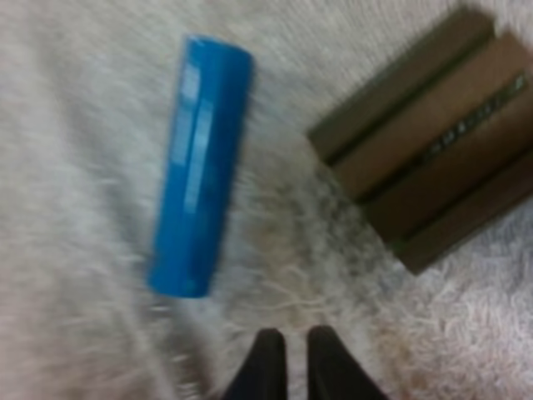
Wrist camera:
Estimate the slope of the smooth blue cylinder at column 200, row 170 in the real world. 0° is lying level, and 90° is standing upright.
0 degrees
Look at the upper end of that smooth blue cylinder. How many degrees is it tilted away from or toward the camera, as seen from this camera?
toward the camera by 4 degrees
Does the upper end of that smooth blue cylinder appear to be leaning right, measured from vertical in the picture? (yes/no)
yes
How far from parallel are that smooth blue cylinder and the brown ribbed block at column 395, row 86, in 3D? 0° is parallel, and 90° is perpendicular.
41 degrees
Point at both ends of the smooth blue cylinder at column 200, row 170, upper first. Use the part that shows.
column 221, row 40 and column 178, row 296
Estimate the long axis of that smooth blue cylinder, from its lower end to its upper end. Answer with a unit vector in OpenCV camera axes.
(0.18, -0.98, -0.10)
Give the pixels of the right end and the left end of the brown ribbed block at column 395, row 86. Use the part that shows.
column 486, row 11 and column 315, row 151
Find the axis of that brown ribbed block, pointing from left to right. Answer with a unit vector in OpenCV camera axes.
(0.75, -0.61, -0.27)
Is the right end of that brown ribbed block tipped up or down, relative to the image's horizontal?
up
